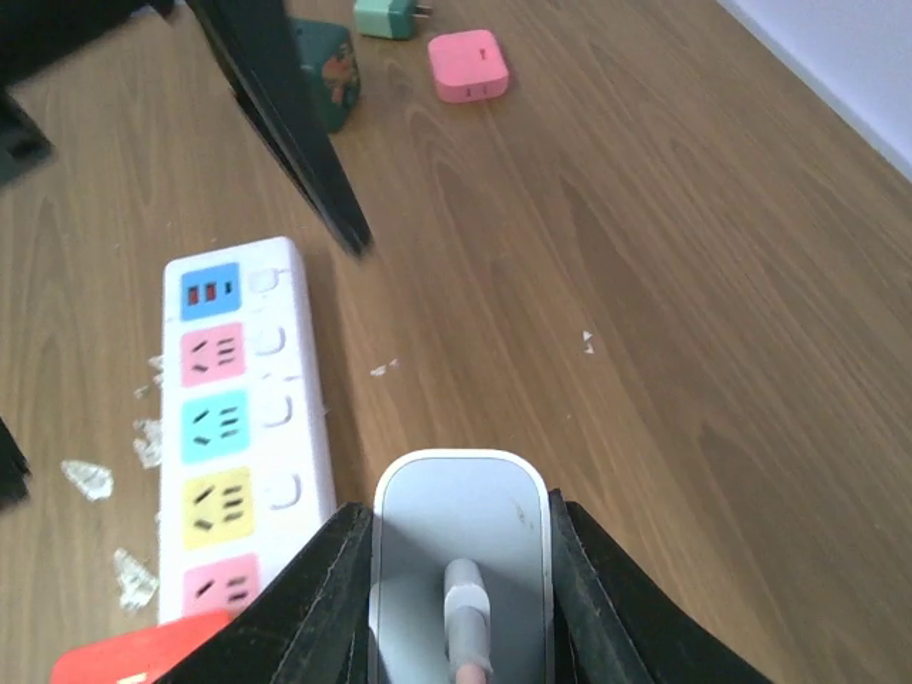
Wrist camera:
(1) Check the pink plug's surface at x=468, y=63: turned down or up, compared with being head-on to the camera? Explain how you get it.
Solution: Normal (right, down, forward): (-0.03, -0.46, -0.89)
Result: up
